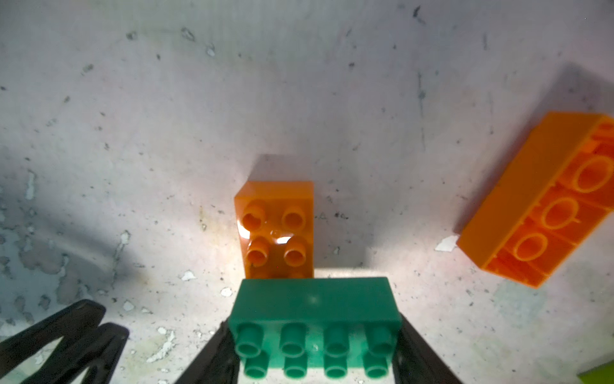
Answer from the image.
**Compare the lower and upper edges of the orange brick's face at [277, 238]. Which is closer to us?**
upper

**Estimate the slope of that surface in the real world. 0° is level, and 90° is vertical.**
4 degrees

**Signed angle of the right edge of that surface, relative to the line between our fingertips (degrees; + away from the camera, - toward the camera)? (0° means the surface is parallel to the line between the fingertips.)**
1

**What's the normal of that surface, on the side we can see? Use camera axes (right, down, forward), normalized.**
[0.00, 0.32, -0.95]

